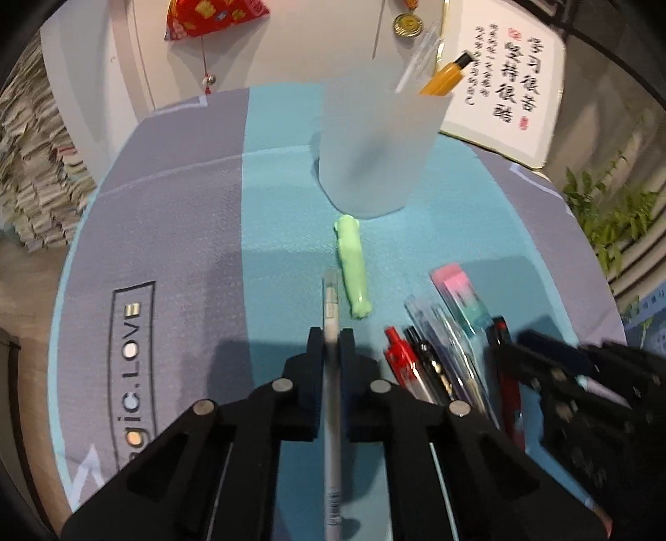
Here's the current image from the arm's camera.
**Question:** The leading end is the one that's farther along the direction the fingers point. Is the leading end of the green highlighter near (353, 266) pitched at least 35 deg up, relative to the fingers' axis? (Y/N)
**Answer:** Y

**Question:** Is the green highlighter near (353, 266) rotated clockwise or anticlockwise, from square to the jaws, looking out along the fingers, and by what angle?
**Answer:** Anticlockwise by 9 deg

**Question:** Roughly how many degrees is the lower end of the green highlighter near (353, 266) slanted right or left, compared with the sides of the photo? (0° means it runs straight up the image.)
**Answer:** Right by 9 deg

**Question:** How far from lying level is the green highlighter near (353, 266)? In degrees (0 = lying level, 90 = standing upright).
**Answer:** 3 deg

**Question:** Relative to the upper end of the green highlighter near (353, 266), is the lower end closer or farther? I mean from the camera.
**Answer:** Closer

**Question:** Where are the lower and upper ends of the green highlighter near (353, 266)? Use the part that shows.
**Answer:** (362, 318) and (345, 214)

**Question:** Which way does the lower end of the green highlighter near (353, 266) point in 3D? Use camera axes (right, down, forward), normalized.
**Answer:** (0.11, 0.90, -0.43)

